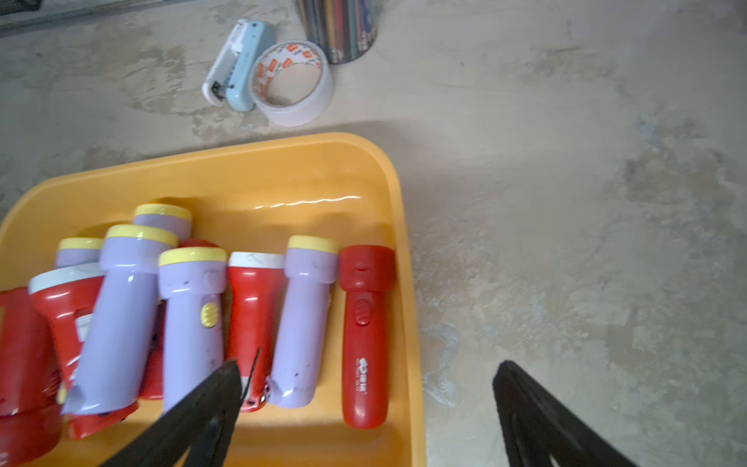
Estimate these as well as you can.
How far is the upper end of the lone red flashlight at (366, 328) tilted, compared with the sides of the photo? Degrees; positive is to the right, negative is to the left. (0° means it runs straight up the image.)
-1
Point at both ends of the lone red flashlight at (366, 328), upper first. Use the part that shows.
(365, 245) and (367, 429)
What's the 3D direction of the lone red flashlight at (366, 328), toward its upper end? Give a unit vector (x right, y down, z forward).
x=-0.02, y=-0.98, z=0.20
